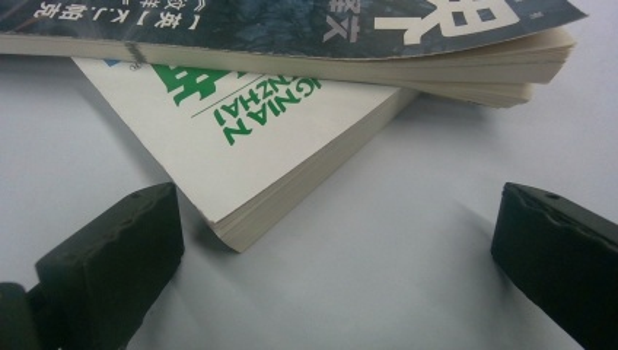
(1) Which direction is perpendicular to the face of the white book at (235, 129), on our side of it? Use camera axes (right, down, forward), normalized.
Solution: (0.00, -0.50, -0.87)
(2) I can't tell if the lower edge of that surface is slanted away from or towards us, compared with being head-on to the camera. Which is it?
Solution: Towards.
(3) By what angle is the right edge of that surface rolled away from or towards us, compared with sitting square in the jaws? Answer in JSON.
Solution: {"direction": "none", "degrees": 0}
